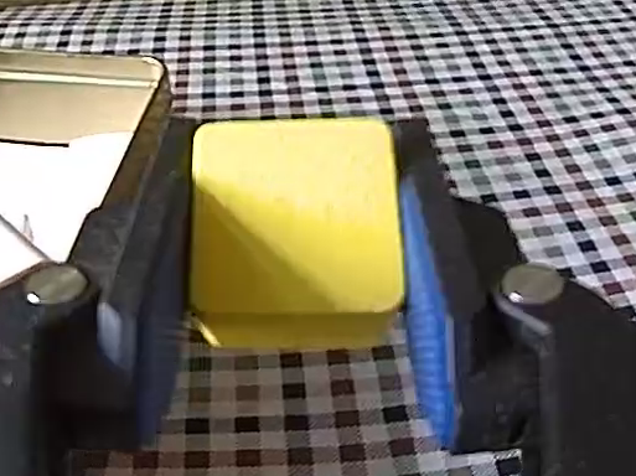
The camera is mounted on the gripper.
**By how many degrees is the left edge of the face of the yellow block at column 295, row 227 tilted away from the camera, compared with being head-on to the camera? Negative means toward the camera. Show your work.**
Normal (right, down, forward): x=-0.05, y=-0.23, z=-0.97
Result: 4

